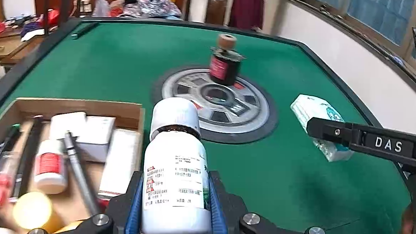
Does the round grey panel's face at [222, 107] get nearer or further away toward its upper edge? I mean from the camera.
further away
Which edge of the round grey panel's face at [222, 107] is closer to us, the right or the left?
left
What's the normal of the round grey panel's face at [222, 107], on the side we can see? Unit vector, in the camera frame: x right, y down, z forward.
x=0.20, y=-0.75, z=-0.63
